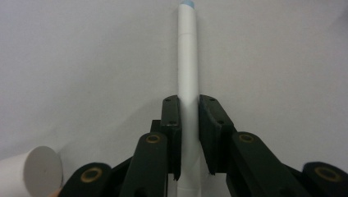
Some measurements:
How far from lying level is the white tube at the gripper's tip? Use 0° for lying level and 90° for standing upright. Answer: 2 deg
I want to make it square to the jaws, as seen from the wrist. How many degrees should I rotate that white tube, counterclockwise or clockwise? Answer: 0 deg
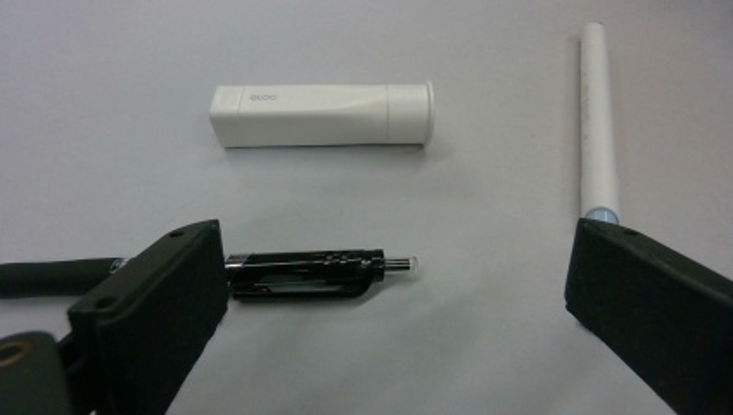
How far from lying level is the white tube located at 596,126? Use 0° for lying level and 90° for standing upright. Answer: 0 deg
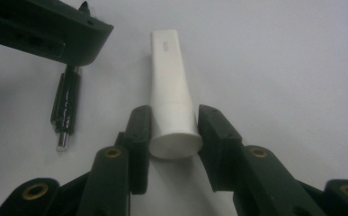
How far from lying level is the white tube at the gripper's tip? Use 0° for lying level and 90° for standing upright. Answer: 4 deg
